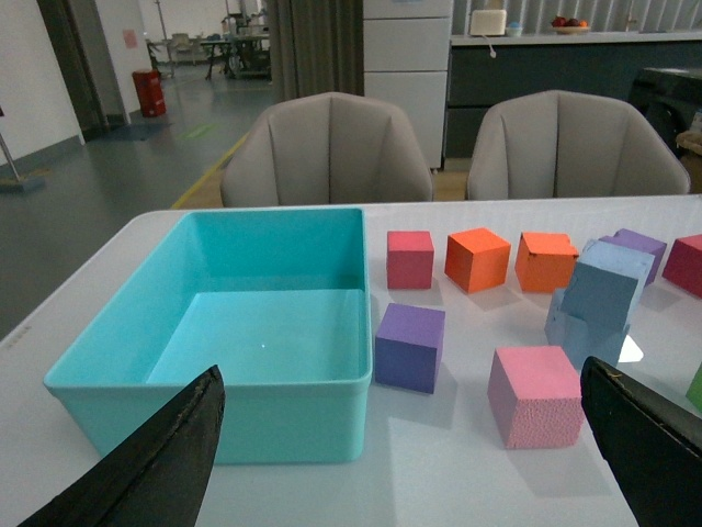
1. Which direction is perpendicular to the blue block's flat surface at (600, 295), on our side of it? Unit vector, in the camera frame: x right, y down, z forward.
[-0.64, 0.35, -0.68]
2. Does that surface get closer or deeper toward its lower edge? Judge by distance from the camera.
deeper
